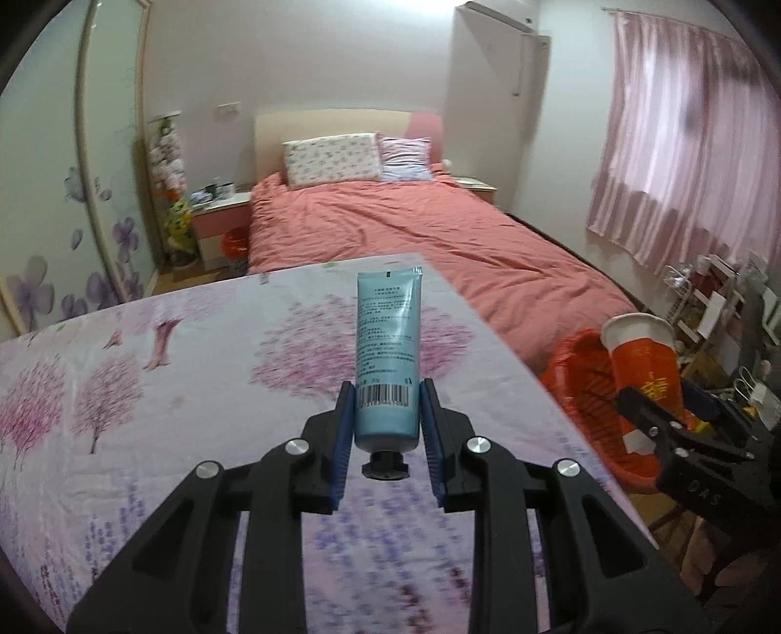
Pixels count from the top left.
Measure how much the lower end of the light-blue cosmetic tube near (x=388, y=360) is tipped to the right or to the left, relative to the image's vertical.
1° to the left.
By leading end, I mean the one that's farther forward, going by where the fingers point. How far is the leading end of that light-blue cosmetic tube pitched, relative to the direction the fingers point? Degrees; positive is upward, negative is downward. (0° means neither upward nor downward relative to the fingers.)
47
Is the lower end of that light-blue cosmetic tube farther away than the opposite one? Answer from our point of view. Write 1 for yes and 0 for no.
0
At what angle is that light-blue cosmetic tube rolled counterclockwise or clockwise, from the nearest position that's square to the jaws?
1° clockwise.
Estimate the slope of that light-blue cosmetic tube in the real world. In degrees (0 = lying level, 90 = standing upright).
24°.
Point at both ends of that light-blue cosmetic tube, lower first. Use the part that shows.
(x=386, y=453) and (x=390, y=265)
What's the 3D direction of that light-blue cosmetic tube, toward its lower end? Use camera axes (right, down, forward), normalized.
[-0.01, 0.88, -0.47]
